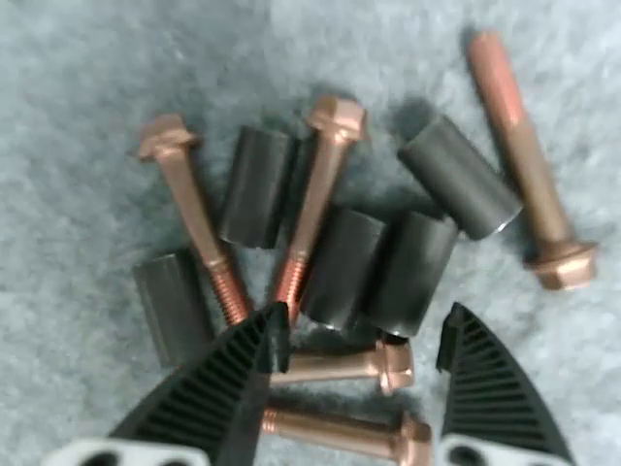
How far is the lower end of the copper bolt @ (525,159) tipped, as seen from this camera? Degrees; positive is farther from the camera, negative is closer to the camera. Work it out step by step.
Ends: lower (574,286); upper (477,33)
Axis, upper to lower (right, down, forward): (0.34, 0.94, -0.04)
Result: -1
